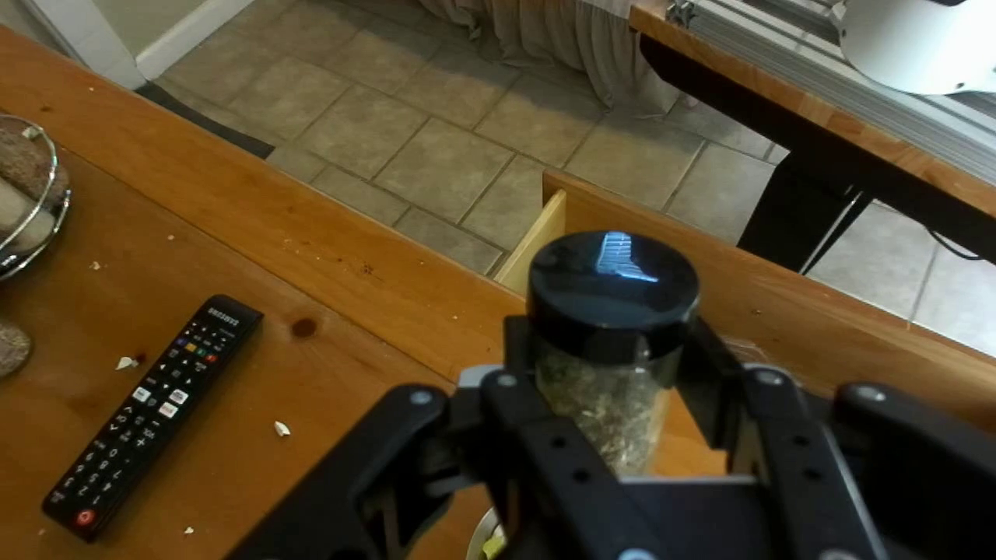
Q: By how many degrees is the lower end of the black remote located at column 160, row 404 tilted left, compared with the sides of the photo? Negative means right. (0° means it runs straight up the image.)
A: 38
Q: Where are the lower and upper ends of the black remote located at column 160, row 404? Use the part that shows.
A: column 62, row 530 and column 240, row 300
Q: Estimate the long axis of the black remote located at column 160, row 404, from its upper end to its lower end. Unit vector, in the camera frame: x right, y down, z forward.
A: [-0.44, 0.80, -0.41]
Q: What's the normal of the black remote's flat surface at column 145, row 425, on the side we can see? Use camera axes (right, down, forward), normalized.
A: [-0.03, -0.47, -0.88]
